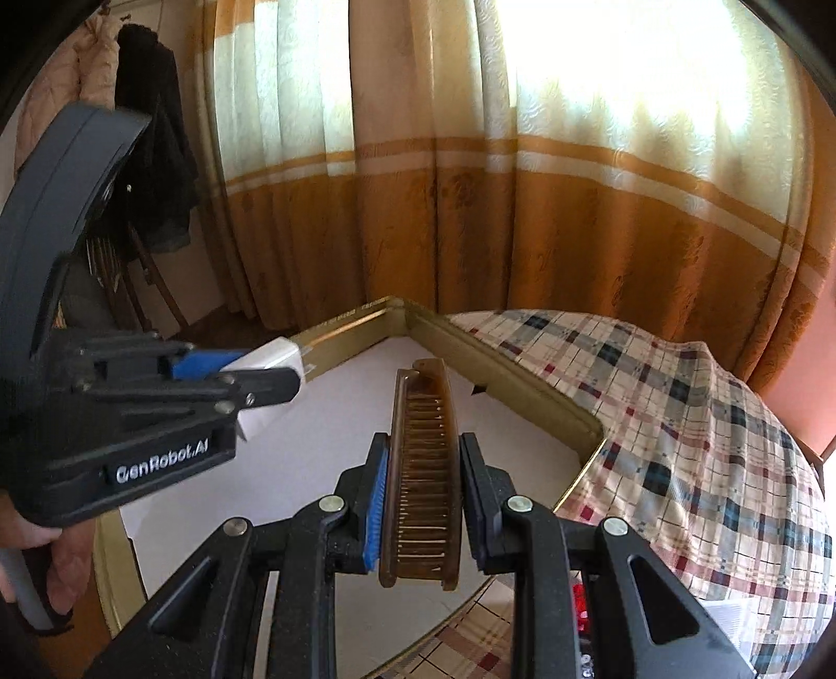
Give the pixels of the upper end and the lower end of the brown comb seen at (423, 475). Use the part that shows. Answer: (421, 358) and (425, 591)
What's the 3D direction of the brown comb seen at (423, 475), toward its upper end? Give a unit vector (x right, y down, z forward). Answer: x=0.00, y=-0.55, z=0.83
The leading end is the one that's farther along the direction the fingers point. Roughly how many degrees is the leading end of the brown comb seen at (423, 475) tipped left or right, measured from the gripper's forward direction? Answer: left by 1 deg
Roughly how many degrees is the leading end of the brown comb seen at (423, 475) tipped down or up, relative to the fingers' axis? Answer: up by 22 deg
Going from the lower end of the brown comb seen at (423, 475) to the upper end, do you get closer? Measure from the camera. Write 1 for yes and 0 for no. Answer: 0
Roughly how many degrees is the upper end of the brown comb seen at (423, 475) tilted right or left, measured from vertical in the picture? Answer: left by 1 deg
